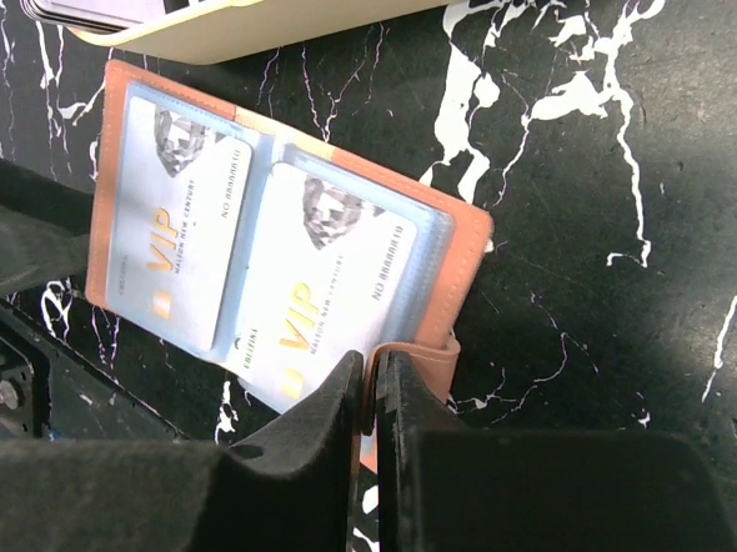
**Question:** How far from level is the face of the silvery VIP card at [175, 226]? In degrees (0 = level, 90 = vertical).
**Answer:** 6 deg

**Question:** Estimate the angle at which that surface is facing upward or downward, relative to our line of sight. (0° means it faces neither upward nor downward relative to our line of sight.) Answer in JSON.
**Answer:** {"direction": "down", "degrees": 11}

